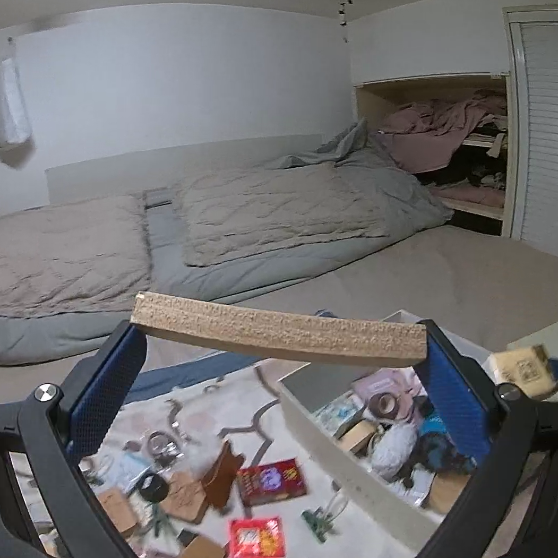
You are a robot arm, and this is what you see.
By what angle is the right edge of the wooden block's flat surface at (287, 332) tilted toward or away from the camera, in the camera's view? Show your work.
Normal (right, down, forward): x=0.03, y=-0.40, z=-0.91
Result: 3 degrees away from the camera.

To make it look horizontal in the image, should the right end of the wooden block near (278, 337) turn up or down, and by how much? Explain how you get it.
Ends: right (426, 348); left (132, 311)
Result: Turn it 7 degrees up.

